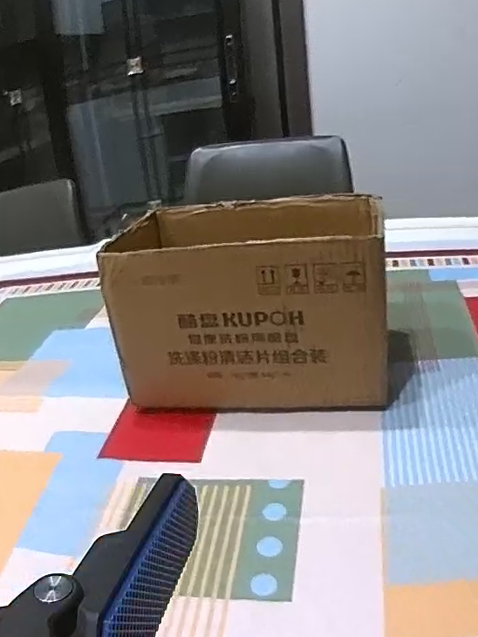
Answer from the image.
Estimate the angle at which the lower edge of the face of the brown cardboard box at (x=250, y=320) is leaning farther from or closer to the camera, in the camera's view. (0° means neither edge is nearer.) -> Farther from the camera by 27°.
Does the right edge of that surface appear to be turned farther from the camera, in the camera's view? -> No.
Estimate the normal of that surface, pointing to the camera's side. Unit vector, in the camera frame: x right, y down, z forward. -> (-0.22, 0.45, -0.87)
